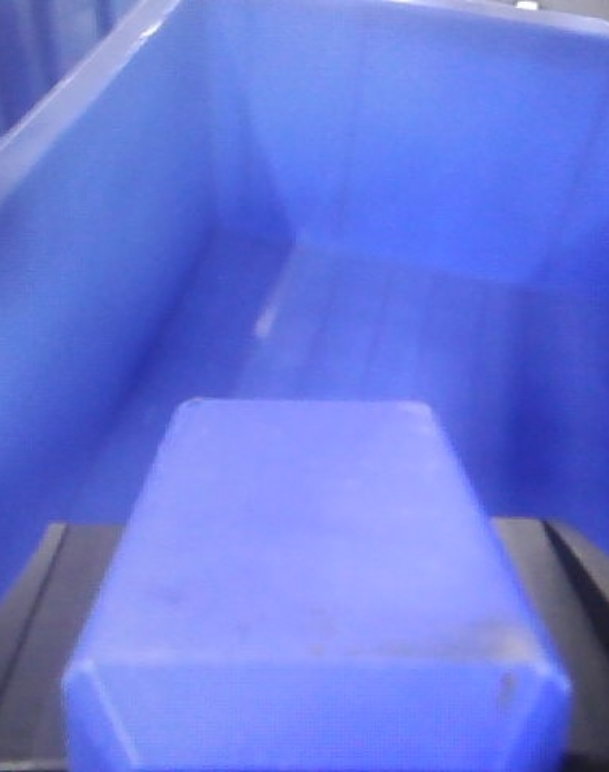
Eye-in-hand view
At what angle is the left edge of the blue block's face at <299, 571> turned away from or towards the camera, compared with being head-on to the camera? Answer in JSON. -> {"direction": "away", "degrees": 2}
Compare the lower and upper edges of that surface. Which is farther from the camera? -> The upper edge
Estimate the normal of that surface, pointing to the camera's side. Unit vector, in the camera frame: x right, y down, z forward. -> (-0.02, -0.91, -0.41)
